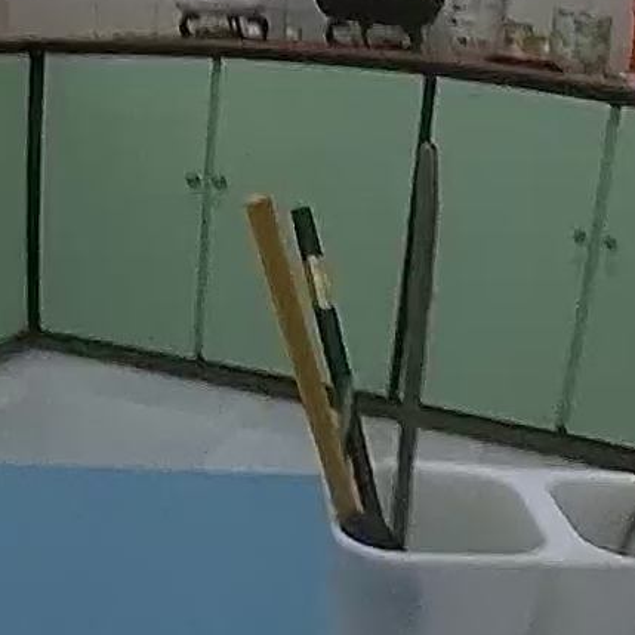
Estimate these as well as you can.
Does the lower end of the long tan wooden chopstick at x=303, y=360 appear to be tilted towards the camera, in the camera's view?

no

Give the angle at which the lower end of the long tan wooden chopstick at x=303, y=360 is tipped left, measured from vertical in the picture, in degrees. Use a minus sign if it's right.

-16

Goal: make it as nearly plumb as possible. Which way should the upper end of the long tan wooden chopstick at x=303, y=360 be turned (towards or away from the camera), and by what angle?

turn it 8 degrees away from the camera

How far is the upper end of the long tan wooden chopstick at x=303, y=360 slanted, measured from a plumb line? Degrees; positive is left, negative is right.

19

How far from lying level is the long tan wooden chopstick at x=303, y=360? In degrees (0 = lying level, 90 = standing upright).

70 degrees

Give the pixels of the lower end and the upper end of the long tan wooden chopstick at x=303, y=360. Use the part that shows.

x=350, y=525 and x=256, y=195

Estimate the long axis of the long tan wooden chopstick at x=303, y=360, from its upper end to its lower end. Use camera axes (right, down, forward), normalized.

(0.24, 0.89, 0.40)

